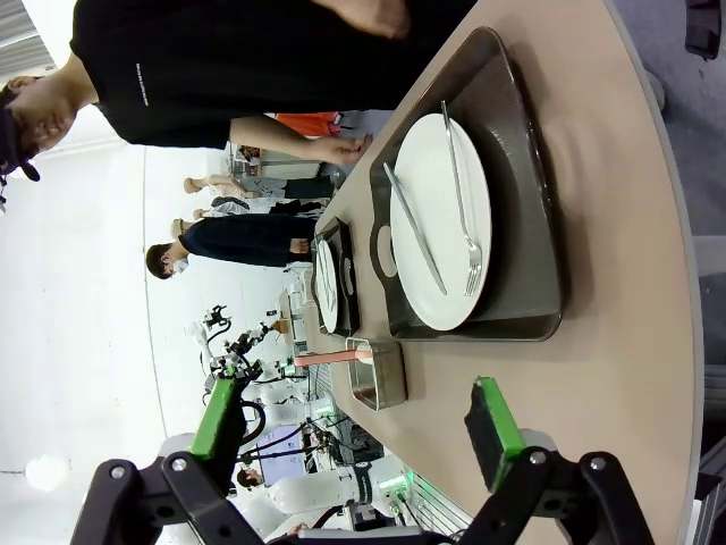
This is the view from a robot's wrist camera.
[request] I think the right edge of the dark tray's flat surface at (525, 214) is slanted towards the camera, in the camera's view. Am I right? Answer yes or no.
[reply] Yes
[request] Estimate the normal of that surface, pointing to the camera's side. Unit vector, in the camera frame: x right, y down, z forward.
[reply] (-0.92, 0.09, -0.37)
